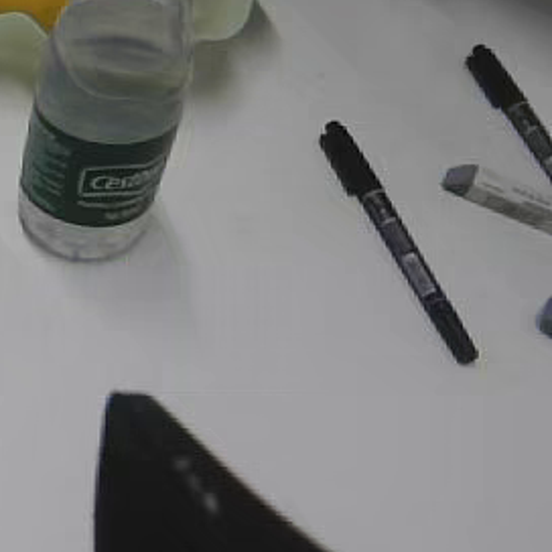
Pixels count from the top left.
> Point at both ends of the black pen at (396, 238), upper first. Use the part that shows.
(326, 124) and (471, 361)
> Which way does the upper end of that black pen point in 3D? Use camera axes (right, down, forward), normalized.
[-0.36, -0.79, 0.51]
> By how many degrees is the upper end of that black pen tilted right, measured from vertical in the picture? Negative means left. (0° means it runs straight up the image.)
-32
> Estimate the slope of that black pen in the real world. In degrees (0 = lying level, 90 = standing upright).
1 degree
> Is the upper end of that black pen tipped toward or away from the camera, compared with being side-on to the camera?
away
